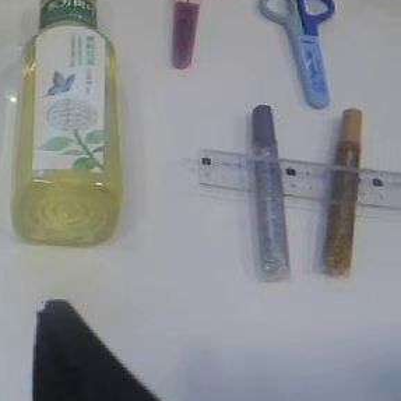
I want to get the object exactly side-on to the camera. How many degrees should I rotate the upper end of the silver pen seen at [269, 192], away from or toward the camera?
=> Turn it toward the camera by 38 degrees
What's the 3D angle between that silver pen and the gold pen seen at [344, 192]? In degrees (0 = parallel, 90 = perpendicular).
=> 12 degrees
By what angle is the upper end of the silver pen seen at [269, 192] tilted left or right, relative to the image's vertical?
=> Left by 5 degrees
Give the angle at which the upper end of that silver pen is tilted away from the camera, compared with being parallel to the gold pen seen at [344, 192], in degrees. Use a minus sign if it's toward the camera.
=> -3
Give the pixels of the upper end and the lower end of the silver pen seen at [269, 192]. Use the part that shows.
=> [261, 105] and [277, 281]
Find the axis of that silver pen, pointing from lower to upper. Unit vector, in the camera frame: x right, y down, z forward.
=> x=0.00, y=-0.80, z=0.60
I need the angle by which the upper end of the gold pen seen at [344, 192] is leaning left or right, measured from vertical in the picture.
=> Right by 6 degrees
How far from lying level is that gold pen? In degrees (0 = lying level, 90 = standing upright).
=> 0 degrees
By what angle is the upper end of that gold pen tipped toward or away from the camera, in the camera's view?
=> Away by 42 degrees
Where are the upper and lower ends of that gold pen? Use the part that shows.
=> [353, 109] and [335, 276]
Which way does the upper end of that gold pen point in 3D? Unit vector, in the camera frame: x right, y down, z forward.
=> x=0.19, y=-0.76, z=0.63
